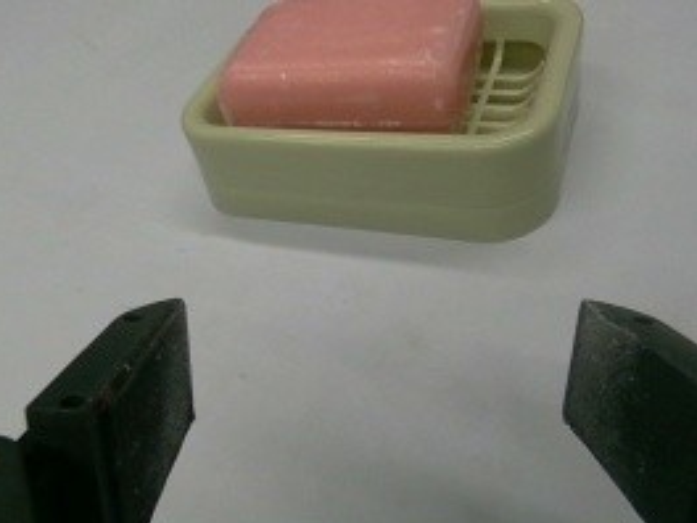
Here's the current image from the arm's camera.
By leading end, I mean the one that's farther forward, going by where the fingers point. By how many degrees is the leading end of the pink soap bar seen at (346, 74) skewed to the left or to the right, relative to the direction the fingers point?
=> To the left by 66 degrees
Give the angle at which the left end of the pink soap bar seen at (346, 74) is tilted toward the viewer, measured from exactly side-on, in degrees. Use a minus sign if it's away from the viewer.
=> -23
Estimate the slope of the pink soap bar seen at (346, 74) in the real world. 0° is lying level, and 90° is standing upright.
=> 2 degrees
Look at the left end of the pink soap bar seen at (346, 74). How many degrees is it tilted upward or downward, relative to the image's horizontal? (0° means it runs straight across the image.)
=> Upward by 2 degrees
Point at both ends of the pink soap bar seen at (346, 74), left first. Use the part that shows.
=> (216, 71) and (477, 78)
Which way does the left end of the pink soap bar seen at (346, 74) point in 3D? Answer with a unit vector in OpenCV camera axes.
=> x=-0.93, y=-0.14, z=0.35
